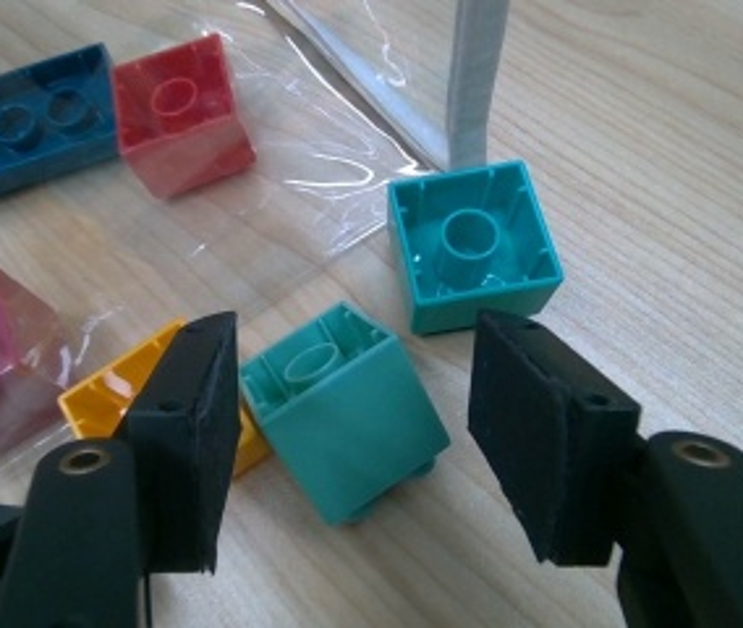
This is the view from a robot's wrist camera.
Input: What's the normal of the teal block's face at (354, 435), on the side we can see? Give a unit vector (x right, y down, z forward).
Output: (0.33, 0.21, -0.92)
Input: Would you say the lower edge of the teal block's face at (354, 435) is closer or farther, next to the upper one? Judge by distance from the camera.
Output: Farther
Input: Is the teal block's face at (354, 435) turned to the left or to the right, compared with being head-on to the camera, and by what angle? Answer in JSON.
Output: {"direction": "right", "degrees": 19}
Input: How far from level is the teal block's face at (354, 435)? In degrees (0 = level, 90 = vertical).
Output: 39 deg
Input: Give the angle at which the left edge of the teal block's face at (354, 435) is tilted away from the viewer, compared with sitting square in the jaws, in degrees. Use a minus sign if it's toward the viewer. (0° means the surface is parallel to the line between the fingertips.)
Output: -13
